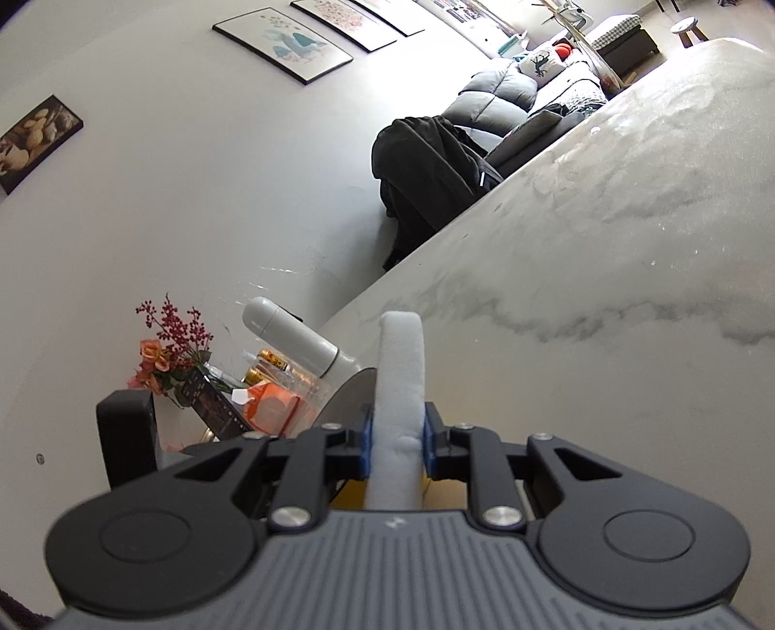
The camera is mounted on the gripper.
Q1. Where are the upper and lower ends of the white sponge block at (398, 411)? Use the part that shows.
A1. (400, 311) and (395, 510)

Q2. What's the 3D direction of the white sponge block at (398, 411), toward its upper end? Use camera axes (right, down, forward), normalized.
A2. (0.04, -0.69, 0.72)

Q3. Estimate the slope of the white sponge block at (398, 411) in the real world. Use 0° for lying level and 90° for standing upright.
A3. 9 degrees.

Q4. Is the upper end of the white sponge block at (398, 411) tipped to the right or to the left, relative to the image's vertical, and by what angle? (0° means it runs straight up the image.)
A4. Right by 2 degrees.

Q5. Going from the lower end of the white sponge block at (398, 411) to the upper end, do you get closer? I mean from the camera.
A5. Nope.

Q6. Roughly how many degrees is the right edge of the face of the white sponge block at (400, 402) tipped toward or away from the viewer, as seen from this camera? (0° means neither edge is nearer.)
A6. Away by 8 degrees.

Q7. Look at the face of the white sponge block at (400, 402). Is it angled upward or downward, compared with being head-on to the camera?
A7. Up.

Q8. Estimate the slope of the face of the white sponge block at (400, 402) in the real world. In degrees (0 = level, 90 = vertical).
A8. 58 degrees.

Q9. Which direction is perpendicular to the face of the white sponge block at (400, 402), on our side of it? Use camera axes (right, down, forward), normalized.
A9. (0.09, -0.72, -0.69)

